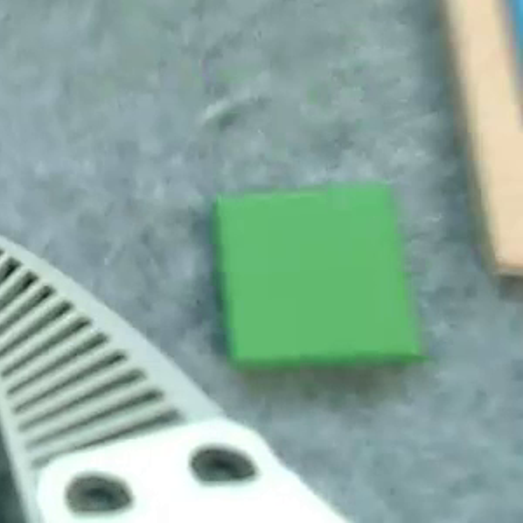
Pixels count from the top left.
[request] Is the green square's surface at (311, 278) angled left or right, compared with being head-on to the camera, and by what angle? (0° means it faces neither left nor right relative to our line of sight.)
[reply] Right by 4°
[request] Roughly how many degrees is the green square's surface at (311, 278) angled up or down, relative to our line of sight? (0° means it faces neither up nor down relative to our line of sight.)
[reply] Up by 10°
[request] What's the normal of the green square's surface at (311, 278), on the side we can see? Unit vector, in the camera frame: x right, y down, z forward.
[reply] (0.02, -0.19, -0.98)
